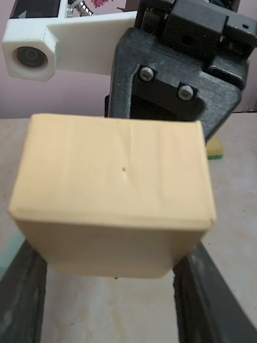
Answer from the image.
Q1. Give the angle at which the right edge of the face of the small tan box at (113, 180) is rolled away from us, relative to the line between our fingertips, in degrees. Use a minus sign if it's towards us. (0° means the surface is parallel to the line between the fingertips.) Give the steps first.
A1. Normal (right, down, forward): [0.04, -0.35, -0.93]
Line between the fingertips: [1.00, -0.01, 0.08]
Result: -1

